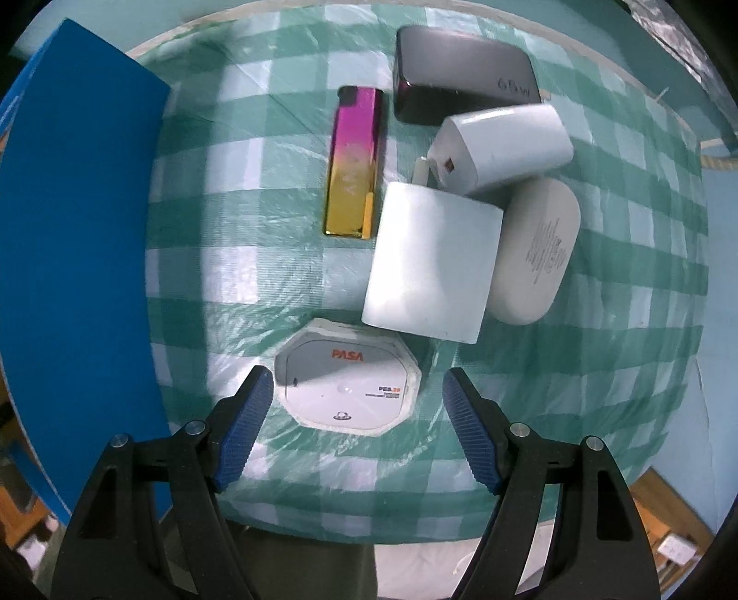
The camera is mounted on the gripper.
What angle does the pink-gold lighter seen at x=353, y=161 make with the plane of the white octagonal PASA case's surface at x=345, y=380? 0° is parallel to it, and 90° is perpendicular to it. 1°
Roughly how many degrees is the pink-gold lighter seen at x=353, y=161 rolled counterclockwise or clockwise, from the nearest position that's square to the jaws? clockwise by 4°
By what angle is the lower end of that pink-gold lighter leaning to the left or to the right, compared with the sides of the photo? to the left by 5°
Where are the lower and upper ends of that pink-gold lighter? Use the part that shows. x=347, y=237 and x=359, y=86
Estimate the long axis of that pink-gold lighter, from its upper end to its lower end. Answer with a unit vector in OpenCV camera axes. [-0.08, 0.98, 0.17]
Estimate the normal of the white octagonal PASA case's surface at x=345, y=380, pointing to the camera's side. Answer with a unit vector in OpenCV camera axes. [-0.02, 0.15, -0.99]
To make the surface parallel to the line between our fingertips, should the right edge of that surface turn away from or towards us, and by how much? turn it away from us by 3°
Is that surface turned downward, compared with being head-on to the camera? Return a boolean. true
